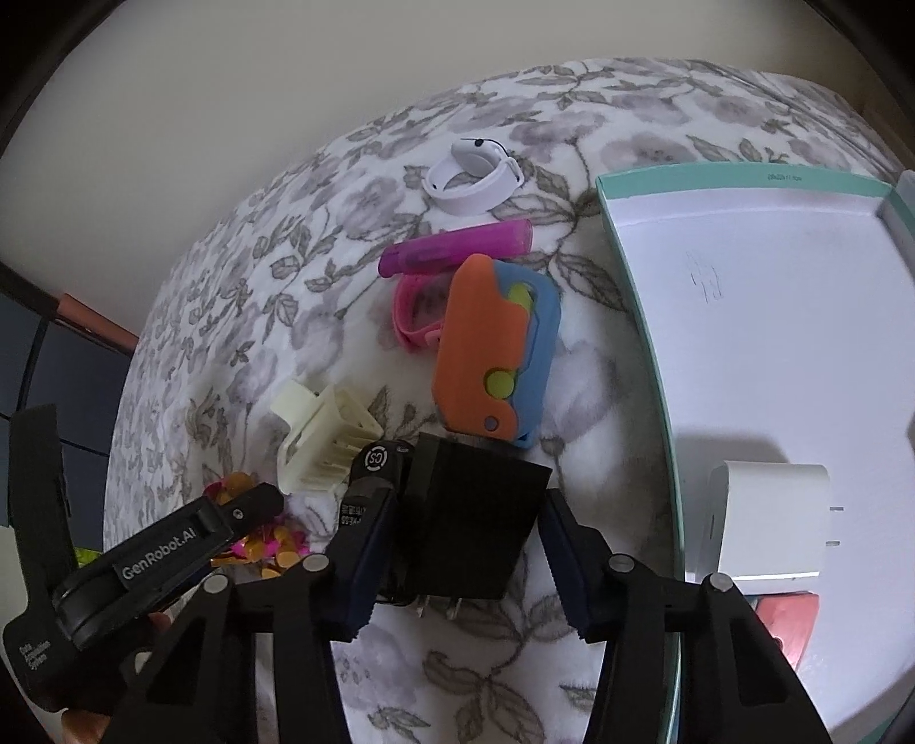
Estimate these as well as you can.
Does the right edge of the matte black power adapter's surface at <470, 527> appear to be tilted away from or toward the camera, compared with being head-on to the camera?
Away.
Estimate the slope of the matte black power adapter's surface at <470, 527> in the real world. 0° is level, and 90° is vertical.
46°.
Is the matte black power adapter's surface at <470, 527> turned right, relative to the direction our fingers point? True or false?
True.
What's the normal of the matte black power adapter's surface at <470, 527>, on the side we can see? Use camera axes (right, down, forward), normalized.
(0.26, 0.03, -0.96)
